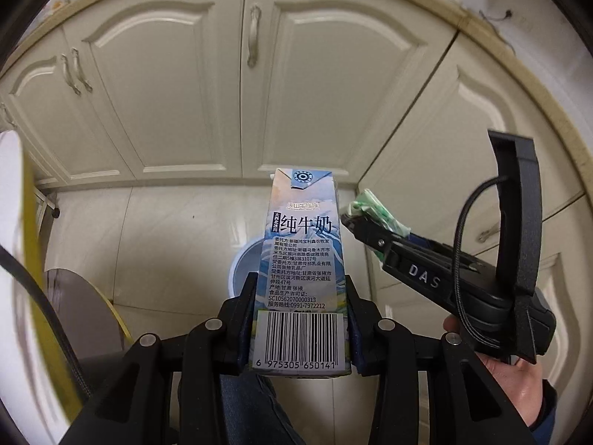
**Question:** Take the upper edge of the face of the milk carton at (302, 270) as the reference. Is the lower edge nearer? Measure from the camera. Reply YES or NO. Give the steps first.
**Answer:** Normal (right, down, forward): x=0.04, y=-0.66, z=-0.75
Result: YES

